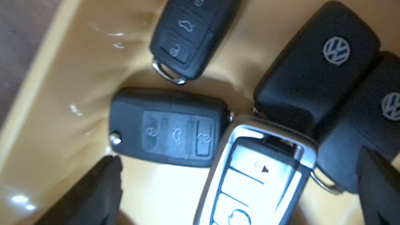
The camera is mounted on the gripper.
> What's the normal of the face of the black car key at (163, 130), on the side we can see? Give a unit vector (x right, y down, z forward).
x=-0.25, y=0.36, z=-0.90
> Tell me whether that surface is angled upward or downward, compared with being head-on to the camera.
downward
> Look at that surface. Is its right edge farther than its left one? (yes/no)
no
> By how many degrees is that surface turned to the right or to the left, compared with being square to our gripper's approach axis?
to the left by 8°
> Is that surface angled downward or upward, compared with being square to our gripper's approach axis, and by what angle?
upward by 24°
